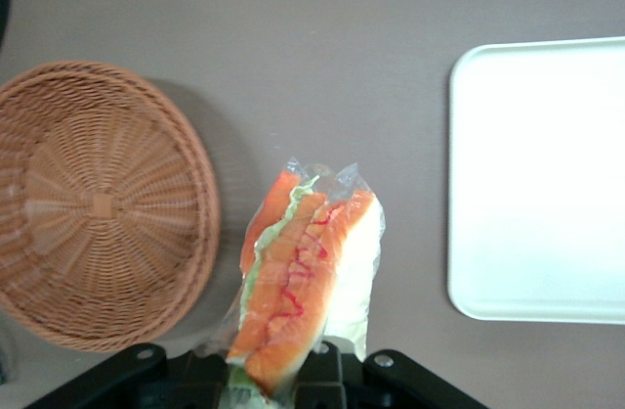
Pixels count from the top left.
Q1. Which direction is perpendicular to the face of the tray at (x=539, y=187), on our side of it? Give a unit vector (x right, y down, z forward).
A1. x=-0.14, y=0.11, z=-0.98

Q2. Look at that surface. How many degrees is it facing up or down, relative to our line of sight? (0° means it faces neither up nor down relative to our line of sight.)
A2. 4° down.

